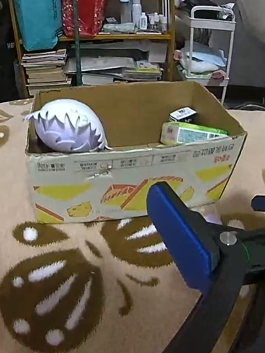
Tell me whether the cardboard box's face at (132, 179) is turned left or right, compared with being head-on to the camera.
Right
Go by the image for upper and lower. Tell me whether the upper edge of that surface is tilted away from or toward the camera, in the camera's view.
Toward
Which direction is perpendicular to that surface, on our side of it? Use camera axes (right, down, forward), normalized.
(0.24, 0.72, -0.66)
